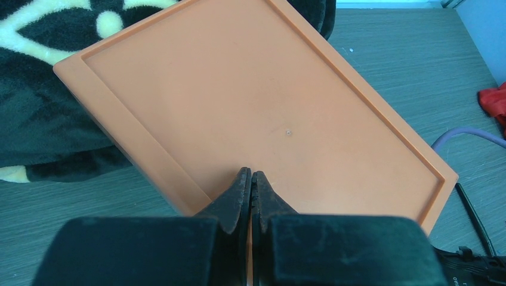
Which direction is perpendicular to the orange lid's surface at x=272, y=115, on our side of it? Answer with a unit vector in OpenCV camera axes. x=0.24, y=-0.30, z=-0.92
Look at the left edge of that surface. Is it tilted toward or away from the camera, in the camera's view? Toward the camera.
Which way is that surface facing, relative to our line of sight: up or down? Up.
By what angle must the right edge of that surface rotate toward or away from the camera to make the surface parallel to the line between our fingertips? Turn it 14 degrees toward the camera.
